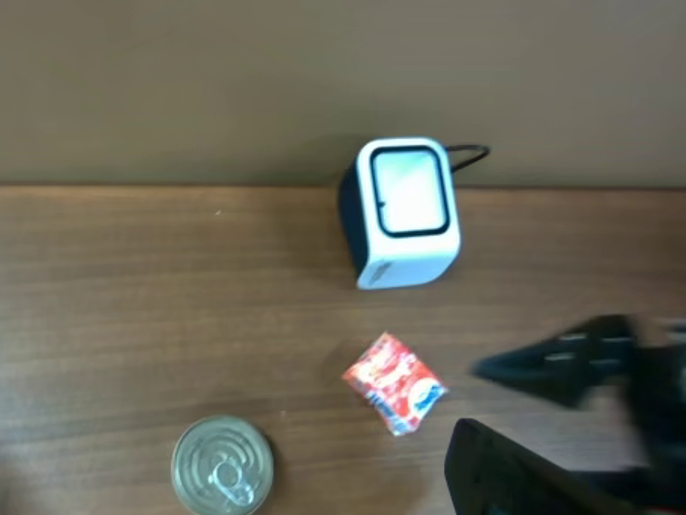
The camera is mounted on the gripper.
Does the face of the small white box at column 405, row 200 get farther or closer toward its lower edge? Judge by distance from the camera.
closer

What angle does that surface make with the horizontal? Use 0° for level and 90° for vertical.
18°

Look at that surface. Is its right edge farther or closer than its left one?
farther

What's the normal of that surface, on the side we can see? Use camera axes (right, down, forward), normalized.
(0.39, -0.15, -0.91)

